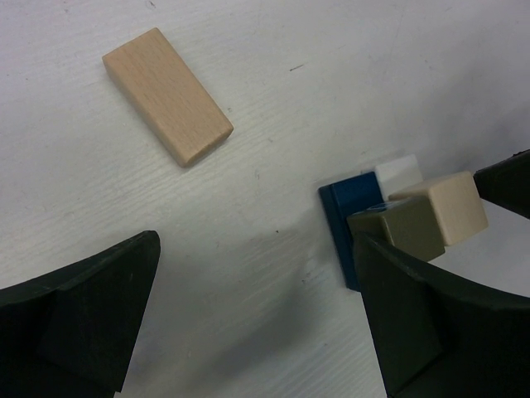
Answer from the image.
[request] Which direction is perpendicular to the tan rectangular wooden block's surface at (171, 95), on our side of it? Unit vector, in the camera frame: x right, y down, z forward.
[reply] (0.28, -0.07, -0.96)
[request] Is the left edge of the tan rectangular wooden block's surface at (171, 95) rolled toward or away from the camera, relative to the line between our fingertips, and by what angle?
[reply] 16 deg toward the camera
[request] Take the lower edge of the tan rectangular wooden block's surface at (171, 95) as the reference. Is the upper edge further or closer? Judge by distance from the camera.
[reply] further
